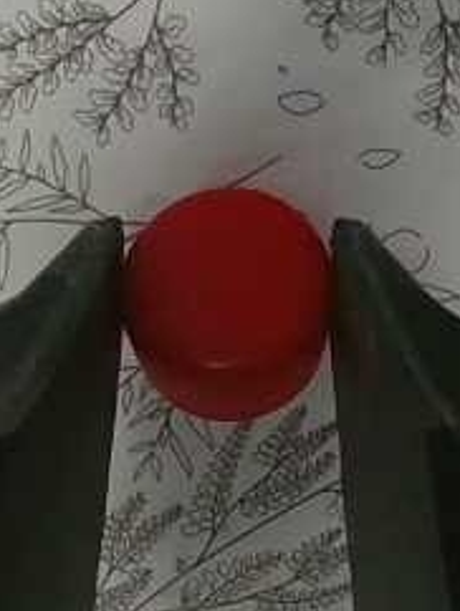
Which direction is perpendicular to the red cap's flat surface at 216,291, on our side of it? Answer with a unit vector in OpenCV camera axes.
(-0.05, -0.27, -0.96)
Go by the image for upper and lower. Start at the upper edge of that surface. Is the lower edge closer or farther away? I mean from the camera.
closer
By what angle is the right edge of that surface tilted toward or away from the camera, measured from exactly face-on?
toward the camera by 3°
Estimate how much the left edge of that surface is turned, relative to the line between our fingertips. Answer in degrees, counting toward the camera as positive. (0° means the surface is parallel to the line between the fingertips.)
-2
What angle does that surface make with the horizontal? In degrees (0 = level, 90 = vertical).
32°
